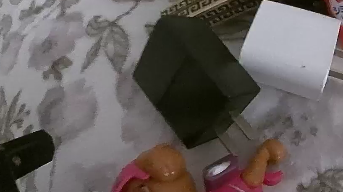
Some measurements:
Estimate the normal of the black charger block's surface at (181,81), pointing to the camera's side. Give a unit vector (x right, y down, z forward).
[-0.71, 0.17, -0.69]

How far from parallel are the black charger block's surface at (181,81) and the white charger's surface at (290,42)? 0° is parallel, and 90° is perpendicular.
37°

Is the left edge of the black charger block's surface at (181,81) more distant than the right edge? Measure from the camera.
yes

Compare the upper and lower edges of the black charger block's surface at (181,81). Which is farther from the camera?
the lower edge

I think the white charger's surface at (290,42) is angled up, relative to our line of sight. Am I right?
yes

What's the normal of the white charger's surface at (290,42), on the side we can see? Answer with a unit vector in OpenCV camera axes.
[-0.36, -0.32, -0.88]

